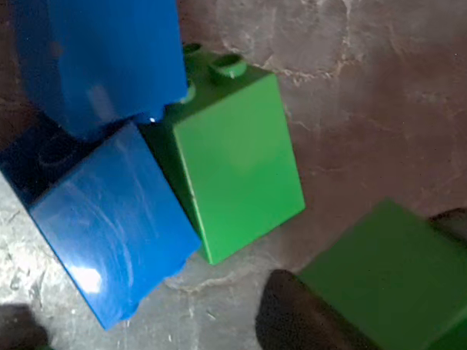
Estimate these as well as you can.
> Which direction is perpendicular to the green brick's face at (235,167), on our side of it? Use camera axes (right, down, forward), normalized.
x=0.63, y=0.34, z=-0.70
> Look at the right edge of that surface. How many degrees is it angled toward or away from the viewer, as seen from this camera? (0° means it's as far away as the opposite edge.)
Away by 42 deg.
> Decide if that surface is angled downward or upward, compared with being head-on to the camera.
Down.
